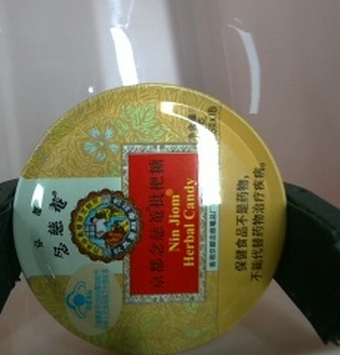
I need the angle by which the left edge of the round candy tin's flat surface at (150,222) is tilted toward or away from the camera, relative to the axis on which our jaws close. toward the camera by 1°
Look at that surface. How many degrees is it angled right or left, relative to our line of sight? right by 7°
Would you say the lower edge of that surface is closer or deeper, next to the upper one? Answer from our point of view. deeper
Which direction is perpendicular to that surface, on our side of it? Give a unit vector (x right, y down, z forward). [0.18, 0.07, -0.98]
